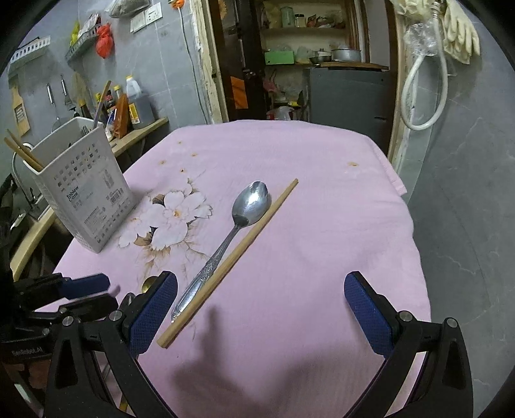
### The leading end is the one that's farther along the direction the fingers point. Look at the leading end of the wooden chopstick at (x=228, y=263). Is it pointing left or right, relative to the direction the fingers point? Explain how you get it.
Ends: upper (x=297, y=179); lower (x=160, y=346)
Axis, lower to upper (right, down, forward): [0.54, -0.61, 0.57]
Fingers: [0.00, -0.22, 0.98]
Result: right

